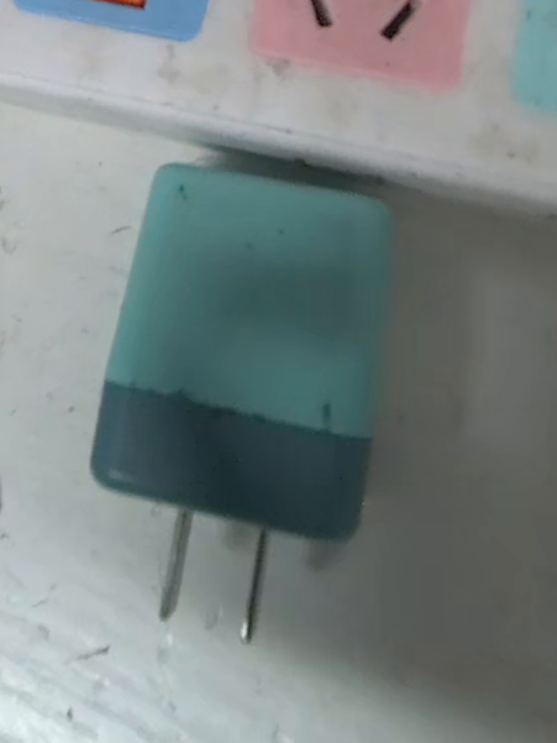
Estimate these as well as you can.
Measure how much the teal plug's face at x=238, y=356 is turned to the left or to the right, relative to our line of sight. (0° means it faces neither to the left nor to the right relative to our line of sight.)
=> 9 deg left
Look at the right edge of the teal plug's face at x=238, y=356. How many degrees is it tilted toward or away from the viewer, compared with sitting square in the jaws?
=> 6 deg toward
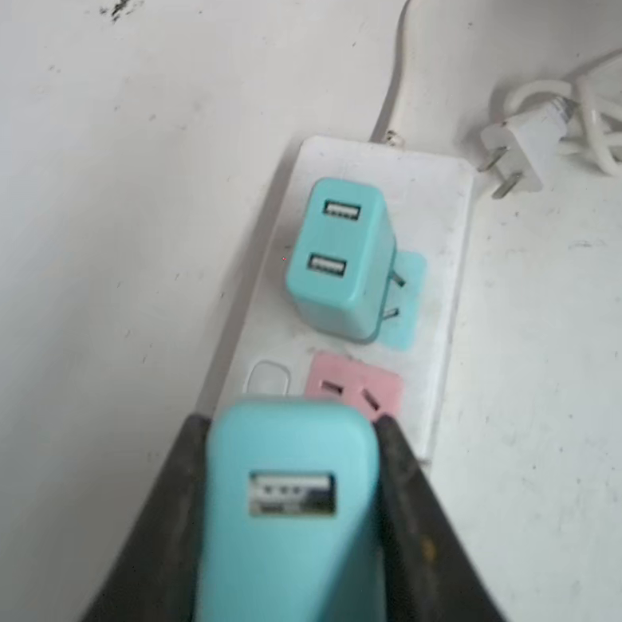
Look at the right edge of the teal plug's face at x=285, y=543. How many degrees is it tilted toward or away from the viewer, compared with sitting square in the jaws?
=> 1 deg away
